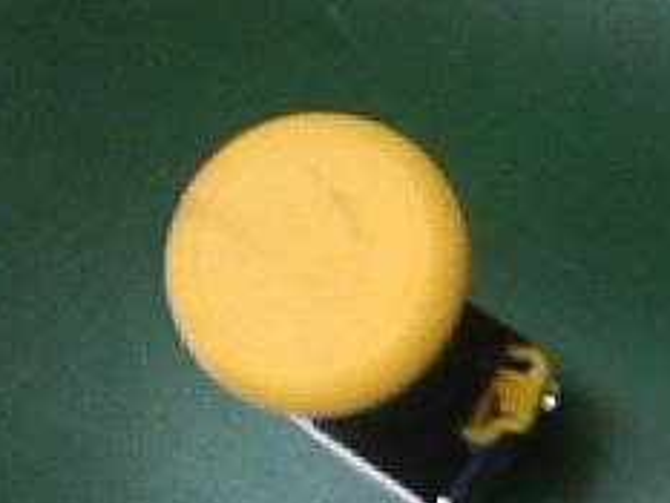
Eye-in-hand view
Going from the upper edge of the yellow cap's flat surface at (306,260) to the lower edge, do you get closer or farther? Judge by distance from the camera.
Closer

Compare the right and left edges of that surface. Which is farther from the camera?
Left

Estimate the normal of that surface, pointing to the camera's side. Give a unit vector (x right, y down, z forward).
[-0.25, -0.28, -0.93]

